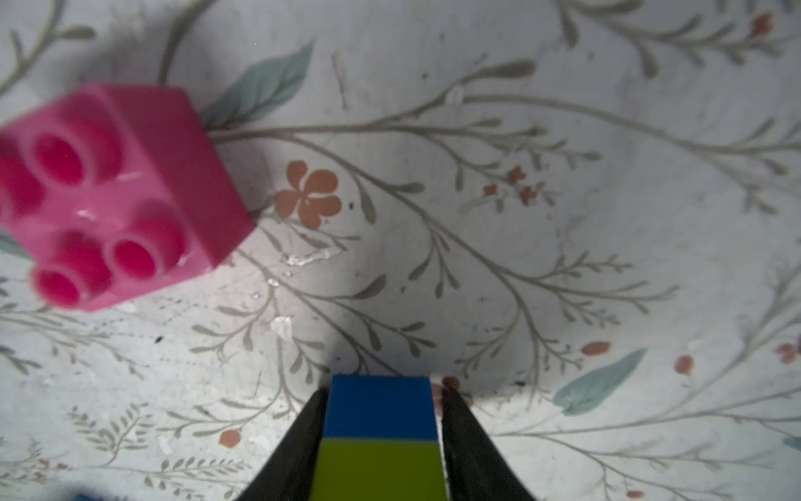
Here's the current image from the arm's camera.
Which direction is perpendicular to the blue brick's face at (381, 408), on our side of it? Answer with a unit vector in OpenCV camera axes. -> x=0.06, y=-0.85, z=-0.52
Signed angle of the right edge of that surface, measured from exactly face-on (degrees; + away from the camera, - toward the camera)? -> 2
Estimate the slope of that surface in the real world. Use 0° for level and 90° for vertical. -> 85 deg
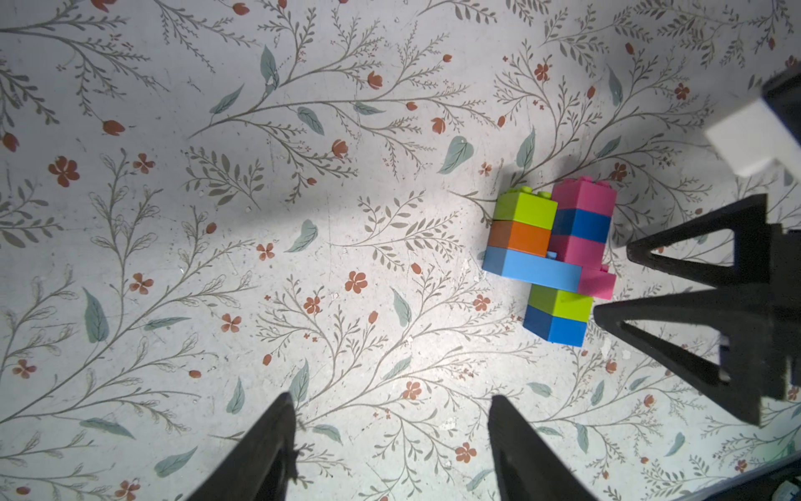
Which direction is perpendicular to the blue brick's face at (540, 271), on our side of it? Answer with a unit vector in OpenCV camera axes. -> x=0.16, y=0.07, z=-0.98
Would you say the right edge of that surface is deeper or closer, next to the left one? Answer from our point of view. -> deeper
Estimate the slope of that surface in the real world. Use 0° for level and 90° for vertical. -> 1 deg
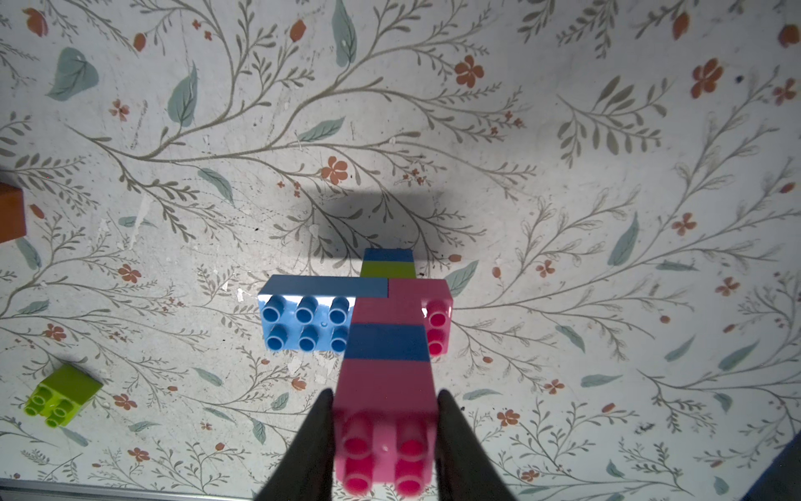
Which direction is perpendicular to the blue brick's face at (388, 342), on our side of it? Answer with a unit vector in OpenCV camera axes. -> x=0.06, y=-0.92, z=-0.38
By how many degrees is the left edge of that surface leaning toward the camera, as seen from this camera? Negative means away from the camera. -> 4
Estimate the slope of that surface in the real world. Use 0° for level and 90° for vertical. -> 90 deg
